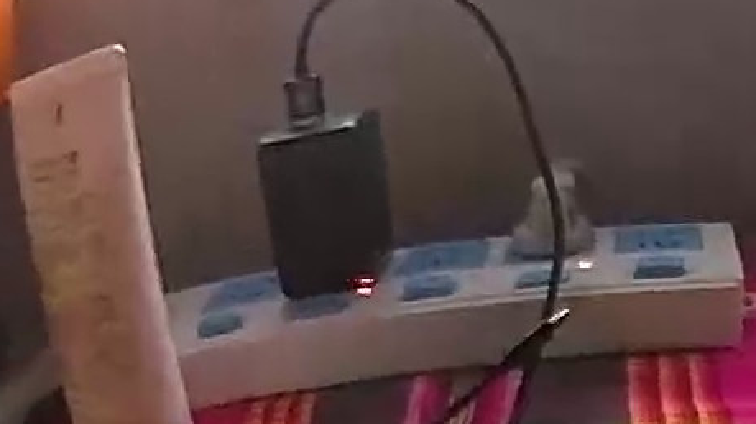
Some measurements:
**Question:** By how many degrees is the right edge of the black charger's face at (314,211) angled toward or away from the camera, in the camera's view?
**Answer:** Toward by 6 degrees.

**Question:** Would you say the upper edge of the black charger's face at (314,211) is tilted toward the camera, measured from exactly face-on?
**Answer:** Yes.

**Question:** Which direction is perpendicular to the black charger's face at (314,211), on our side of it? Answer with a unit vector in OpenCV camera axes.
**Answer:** (-0.05, 0.27, -0.96)

